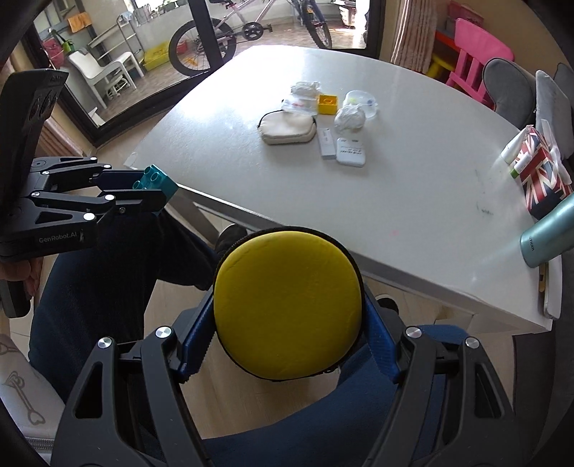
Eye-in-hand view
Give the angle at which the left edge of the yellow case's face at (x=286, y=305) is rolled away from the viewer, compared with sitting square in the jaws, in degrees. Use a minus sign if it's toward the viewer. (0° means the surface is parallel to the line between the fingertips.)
1
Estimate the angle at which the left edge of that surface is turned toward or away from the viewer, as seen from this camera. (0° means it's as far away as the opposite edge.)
1 deg away
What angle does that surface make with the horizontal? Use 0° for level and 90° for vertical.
11 deg
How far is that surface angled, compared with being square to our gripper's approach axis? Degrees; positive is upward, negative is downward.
28
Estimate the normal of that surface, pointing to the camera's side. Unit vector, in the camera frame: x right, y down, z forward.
x=-0.01, y=-0.23, z=-0.97
